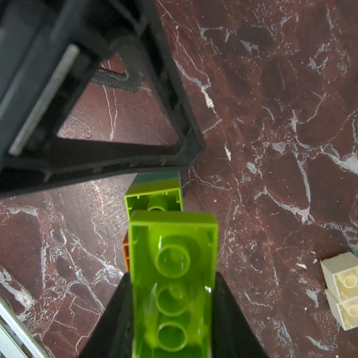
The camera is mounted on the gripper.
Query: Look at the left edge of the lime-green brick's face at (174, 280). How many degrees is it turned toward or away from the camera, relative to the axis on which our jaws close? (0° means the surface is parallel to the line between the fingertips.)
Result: 2 degrees away from the camera
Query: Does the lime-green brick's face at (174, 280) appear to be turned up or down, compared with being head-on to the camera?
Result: Down
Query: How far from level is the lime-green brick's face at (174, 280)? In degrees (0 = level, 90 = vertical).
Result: 8 degrees
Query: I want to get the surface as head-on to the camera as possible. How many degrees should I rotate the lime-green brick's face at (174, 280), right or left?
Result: Turn it 2 degrees right
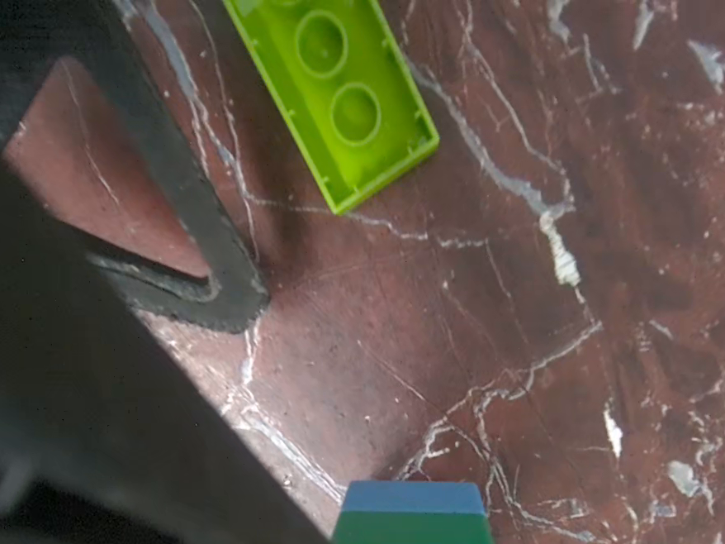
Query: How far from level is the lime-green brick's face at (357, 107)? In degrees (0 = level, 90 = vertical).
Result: 3 degrees
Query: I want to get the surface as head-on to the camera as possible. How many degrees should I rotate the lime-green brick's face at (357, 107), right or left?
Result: Turn it 8 degrees right
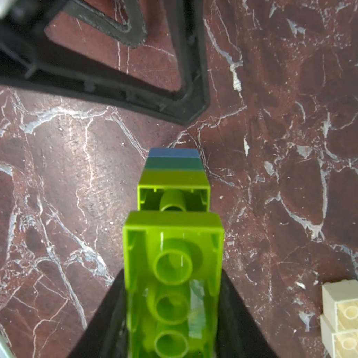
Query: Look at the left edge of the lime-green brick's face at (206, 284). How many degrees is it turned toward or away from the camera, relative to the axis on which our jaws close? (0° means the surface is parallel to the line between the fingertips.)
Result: 8 degrees away from the camera
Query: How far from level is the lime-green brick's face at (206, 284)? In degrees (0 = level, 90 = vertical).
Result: 9 degrees
